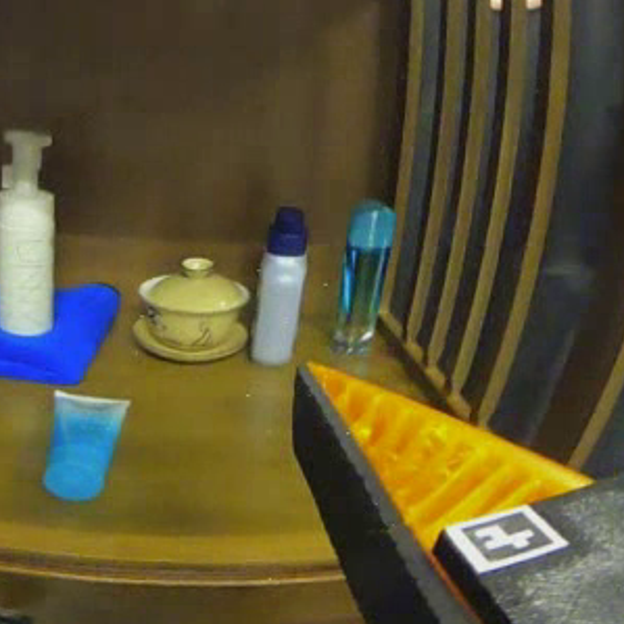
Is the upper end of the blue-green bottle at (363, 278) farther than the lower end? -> No
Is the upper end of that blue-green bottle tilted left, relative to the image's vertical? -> No
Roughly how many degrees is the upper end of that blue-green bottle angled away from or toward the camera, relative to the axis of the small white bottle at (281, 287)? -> Toward the camera by 8 degrees
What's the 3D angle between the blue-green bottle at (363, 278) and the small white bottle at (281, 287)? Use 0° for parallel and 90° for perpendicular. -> 8 degrees
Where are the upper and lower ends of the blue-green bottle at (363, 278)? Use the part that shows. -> (375, 199) and (348, 357)
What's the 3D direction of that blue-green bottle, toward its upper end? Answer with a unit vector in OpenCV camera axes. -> [0.10, -0.87, -0.48]
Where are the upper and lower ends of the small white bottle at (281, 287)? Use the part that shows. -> (290, 207) and (269, 366)
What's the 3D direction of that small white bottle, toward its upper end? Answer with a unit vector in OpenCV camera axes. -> [0.10, -0.93, -0.35]
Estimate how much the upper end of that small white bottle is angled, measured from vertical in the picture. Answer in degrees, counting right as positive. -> 7
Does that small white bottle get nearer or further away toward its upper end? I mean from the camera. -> Nearer
